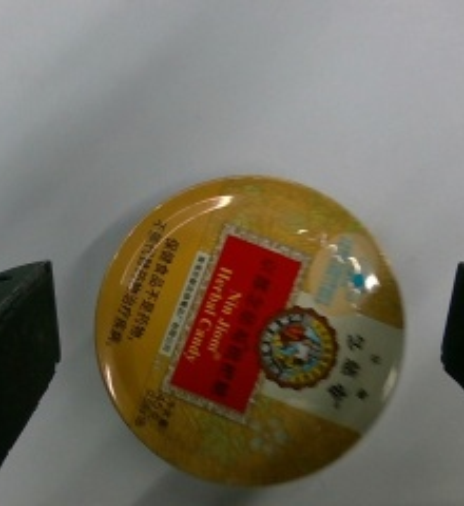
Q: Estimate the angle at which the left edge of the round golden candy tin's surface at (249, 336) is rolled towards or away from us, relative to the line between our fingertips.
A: 2 degrees away from us.
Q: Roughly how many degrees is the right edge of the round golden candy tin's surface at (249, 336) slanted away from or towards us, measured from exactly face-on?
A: 3 degrees away from us.
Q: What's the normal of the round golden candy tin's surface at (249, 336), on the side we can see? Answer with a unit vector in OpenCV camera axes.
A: [0.02, -0.01, -1.00]
